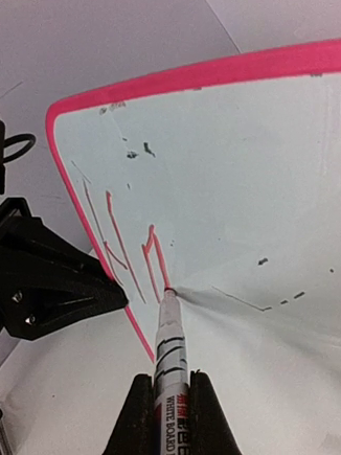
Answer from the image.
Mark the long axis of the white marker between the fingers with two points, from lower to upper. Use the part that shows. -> column 173, row 454 and column 169, row 288
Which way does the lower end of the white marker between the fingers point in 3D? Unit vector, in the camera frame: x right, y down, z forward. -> (0.01, 0.25, -0.97)
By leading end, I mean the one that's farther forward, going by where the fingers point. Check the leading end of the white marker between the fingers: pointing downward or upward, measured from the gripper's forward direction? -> Down.
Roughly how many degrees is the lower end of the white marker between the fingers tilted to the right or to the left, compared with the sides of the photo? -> 1 deg right.
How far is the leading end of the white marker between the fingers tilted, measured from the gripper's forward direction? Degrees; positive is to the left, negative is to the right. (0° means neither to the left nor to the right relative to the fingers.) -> 1
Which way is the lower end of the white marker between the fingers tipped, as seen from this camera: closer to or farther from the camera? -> Closer.
